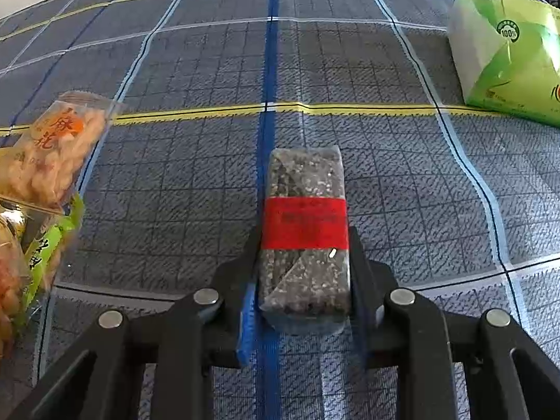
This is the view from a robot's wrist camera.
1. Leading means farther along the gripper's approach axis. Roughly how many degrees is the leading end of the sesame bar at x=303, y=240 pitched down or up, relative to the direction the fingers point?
Up by 36 degrees.
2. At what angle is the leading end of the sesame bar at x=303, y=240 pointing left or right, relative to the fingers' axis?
Right by 2 degrees.
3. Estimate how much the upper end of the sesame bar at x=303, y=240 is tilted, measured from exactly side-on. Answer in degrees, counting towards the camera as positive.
-25
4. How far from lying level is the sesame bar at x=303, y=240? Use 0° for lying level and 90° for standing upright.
1 degree.
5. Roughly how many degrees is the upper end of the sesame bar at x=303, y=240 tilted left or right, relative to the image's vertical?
Right by 2 degrees.
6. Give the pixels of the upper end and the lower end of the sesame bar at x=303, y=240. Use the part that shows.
x=307, y=145 and x=300, y=333
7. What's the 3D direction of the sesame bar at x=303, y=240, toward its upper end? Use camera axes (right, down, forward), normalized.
x=0.07, y=-0.88, z=0.47
